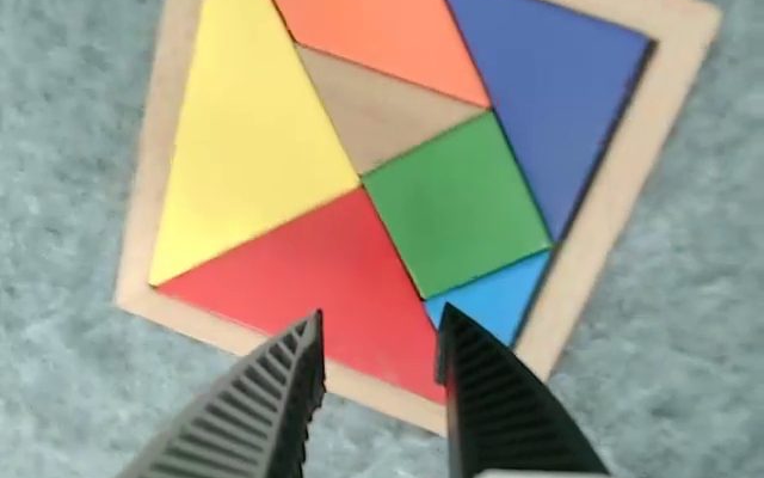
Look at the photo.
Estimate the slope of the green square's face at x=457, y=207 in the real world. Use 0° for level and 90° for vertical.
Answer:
1 deg
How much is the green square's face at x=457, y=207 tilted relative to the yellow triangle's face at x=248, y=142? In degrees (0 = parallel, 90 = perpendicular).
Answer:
1 deg
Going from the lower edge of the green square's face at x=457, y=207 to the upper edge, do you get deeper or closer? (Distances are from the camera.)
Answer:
closer
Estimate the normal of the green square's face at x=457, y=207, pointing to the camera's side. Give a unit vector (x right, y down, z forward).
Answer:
[-0.16, 0.24, -0.96]
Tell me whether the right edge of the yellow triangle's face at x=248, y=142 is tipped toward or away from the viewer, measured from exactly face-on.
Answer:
toward the viewer
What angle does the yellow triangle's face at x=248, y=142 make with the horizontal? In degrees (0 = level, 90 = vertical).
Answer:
1 deg
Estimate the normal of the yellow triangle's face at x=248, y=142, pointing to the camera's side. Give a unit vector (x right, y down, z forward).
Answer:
[-0.18, 0.24, -0.95]
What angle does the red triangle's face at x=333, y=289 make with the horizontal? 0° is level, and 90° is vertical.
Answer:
4 deg
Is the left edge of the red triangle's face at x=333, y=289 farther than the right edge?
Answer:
yes
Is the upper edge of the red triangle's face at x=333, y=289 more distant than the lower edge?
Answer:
no
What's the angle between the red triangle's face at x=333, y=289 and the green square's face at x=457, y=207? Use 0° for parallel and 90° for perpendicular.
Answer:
3 deg
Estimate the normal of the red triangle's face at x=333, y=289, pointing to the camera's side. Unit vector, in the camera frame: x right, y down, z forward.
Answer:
[-0.19, 0.19, -0.96]
